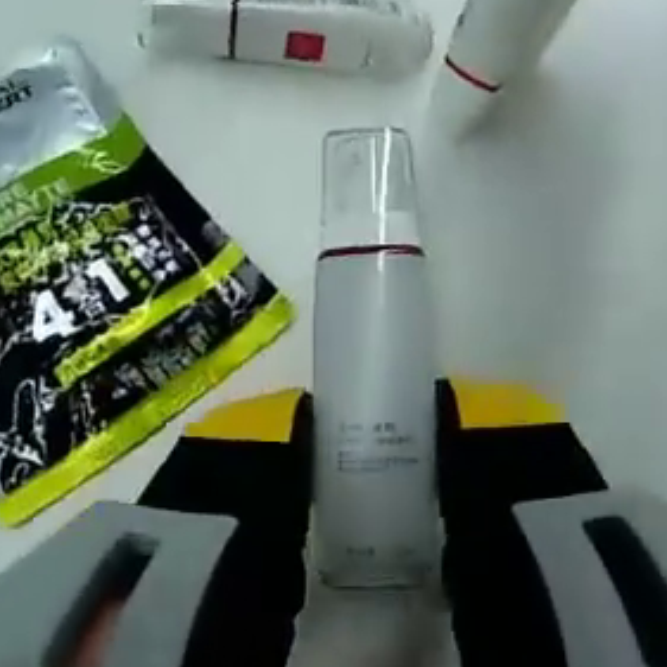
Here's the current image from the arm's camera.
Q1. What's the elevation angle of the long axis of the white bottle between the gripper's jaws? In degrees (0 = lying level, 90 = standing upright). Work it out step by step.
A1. Ends: lower (373, 587); upper (366, 130)
Axis, upper to lower (right, down, forward): (-0.01, 0.97, -0.25)
Up: (0.18, -0.26, -0.95)
Result: 1 deg

